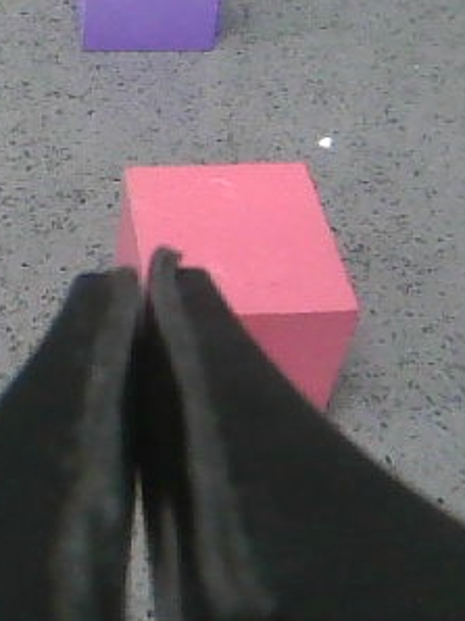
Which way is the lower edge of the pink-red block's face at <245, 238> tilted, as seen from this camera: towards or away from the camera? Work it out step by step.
Normal (right, down, forward): x=0.14, y=-0.63, z=-0.76
Result: towards
